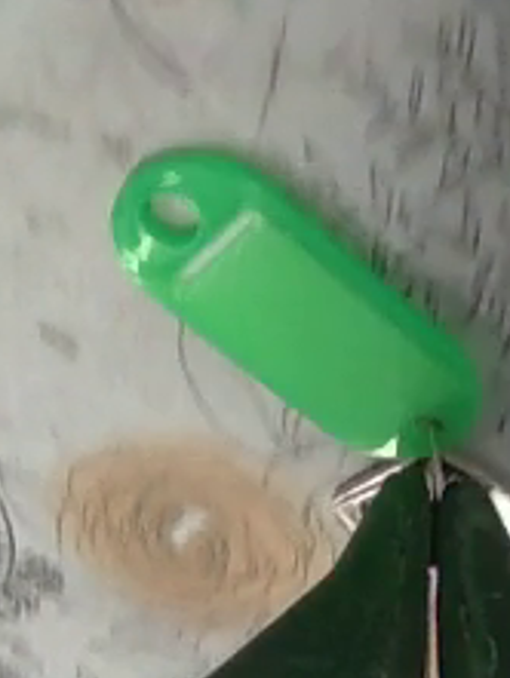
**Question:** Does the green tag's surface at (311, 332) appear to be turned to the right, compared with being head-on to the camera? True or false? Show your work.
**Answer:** Normal (right, down, forward): (-0.25, 0.63, -0.73)
Result: false

